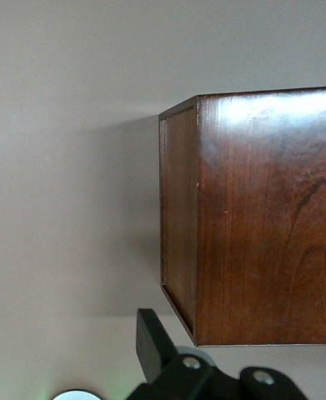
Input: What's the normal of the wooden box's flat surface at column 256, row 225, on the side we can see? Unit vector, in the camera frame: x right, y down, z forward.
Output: [0.23, 0.13, -0.96]
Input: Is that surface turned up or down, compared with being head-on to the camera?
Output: down
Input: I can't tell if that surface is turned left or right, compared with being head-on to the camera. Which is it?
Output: right
